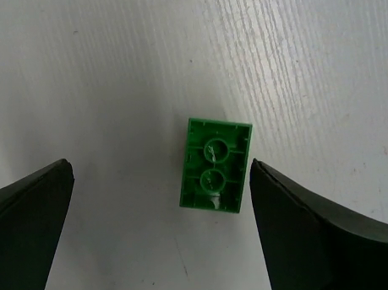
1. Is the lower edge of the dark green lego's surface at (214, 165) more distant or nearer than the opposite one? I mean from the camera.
more distant
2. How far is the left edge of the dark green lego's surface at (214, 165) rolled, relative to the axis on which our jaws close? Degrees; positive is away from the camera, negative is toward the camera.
6
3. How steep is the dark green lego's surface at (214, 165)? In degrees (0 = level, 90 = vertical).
4°
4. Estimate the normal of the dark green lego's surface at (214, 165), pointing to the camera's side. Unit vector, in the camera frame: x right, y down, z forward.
x=-0.05, y=0.18, z=-0.98
